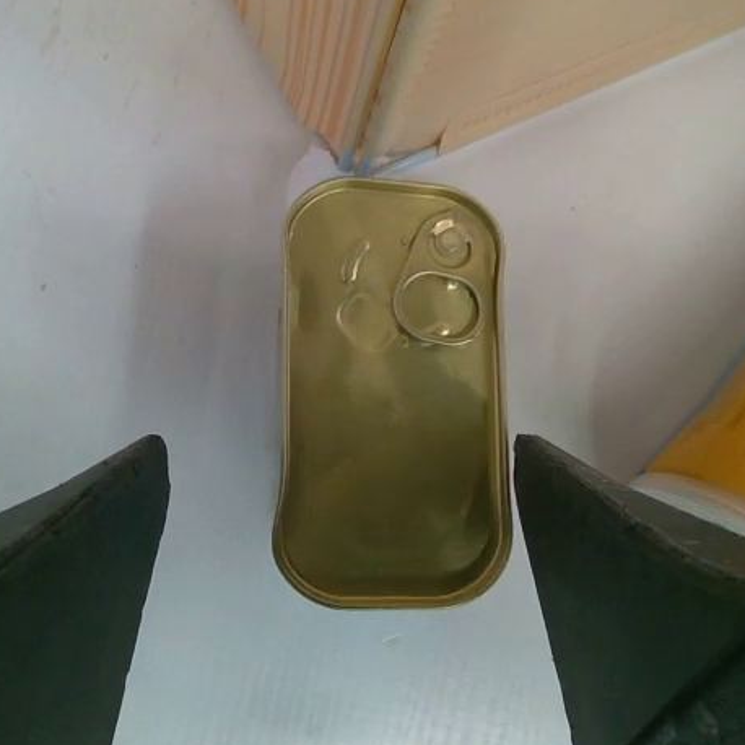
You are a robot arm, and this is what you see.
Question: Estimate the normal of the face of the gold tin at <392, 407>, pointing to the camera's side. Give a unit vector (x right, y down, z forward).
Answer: x=0.14, y=-0.15, z=-0.98

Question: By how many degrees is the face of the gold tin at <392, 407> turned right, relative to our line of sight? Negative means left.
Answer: 10

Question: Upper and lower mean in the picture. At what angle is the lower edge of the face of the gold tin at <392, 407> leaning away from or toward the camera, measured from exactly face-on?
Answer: 6 degrees toward.

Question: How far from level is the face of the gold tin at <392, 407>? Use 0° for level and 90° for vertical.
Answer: 3 degrees.

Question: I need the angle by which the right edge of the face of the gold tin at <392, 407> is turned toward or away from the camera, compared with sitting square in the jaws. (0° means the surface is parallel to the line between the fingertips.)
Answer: 6 degrees away.

